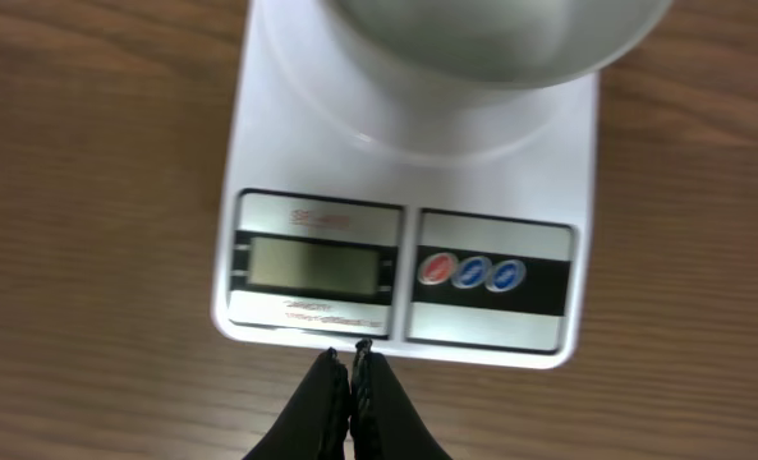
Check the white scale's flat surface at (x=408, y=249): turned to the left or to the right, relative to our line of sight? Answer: right
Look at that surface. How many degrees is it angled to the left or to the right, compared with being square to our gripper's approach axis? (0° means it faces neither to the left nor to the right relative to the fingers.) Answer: 3 degrees right
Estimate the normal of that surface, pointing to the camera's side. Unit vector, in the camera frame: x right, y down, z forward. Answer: (0.11, 0.01, -0.99)
